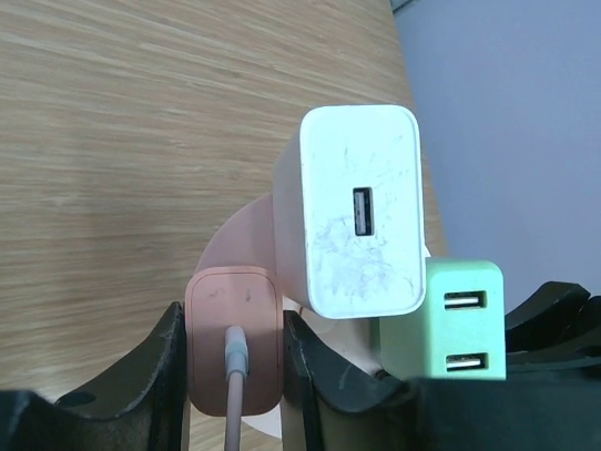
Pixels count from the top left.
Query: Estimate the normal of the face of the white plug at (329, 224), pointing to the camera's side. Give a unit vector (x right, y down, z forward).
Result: x=0.18, y=-0.06, z=-0.98
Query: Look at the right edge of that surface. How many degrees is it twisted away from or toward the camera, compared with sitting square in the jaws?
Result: away from the camera by 2°
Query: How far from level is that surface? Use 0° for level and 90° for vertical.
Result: 39°
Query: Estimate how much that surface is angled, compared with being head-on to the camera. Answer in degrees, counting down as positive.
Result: -4
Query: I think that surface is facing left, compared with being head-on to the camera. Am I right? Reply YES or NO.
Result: NO
